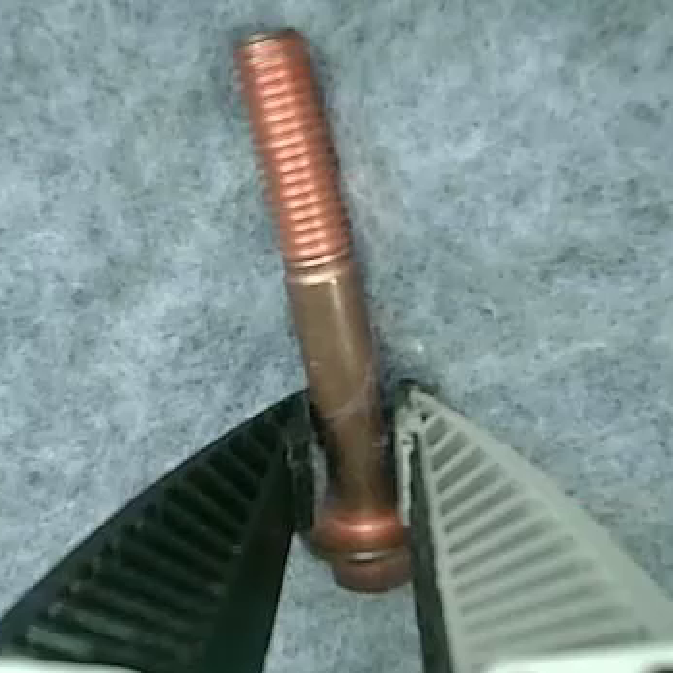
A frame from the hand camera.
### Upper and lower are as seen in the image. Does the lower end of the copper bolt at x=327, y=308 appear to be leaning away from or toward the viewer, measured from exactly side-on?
Away

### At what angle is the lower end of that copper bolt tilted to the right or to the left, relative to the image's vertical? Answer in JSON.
{"direction": "right", "degrees": 11}

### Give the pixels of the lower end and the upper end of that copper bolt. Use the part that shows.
x=380, y=591 and x=274, y=29

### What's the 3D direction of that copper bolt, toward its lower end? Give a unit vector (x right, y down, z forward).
(0.17, 0.92, 0.36)

